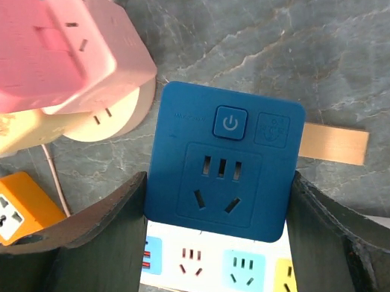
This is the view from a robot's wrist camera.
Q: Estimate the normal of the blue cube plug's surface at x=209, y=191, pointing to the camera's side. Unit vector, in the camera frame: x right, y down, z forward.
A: [-0.10, 0.15, -0.98]
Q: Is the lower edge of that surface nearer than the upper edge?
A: No.
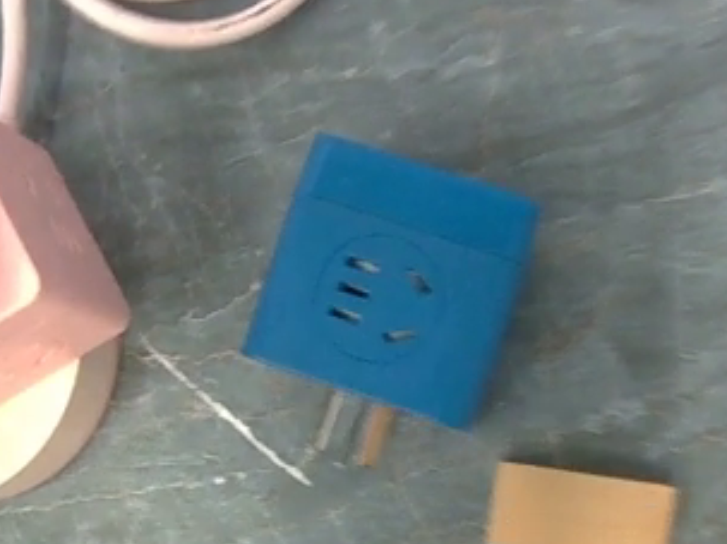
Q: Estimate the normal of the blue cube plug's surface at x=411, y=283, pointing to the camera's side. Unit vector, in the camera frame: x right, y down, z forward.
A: [-0.14, -0.16, -0.98]
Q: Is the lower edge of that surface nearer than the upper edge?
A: Yes.
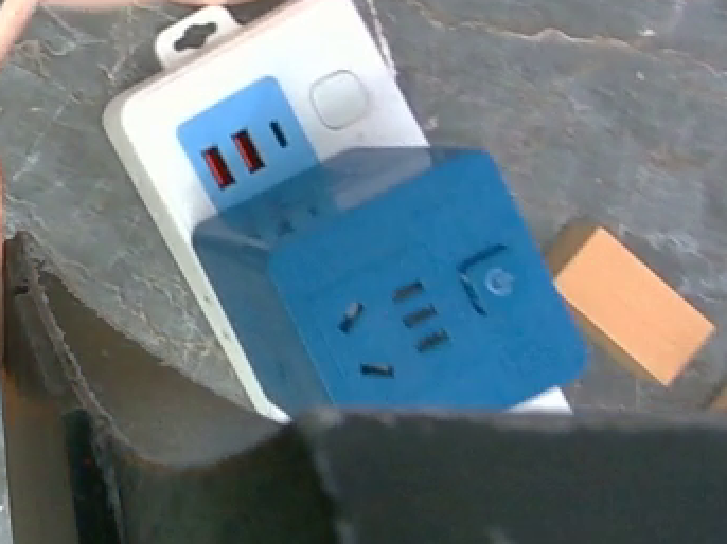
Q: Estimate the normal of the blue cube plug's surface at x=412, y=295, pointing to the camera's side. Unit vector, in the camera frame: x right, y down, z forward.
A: [0.43, 0.11, -0.90]
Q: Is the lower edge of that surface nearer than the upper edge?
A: No.
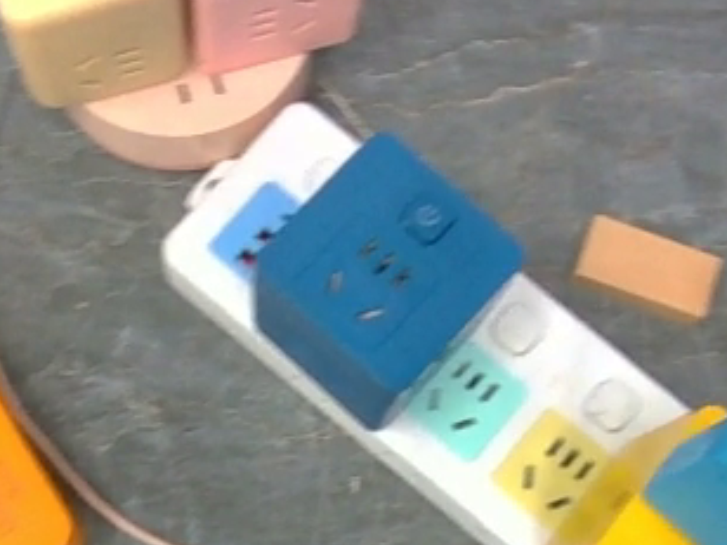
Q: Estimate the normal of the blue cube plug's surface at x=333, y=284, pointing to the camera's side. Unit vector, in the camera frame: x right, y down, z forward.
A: [0.09, -0.35, -0.93]
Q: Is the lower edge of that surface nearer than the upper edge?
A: Yes.
